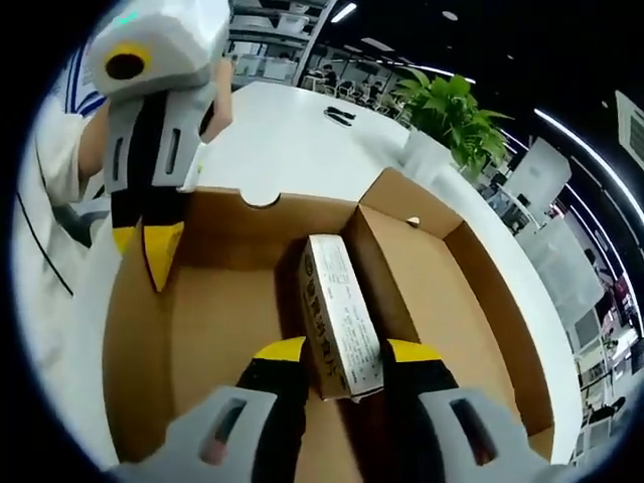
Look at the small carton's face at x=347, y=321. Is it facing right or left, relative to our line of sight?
Right.
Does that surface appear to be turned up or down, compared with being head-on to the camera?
Up.
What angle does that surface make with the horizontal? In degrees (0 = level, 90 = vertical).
3°.
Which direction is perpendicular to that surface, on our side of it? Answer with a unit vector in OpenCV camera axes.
(0.27, -0.66, -0.70)
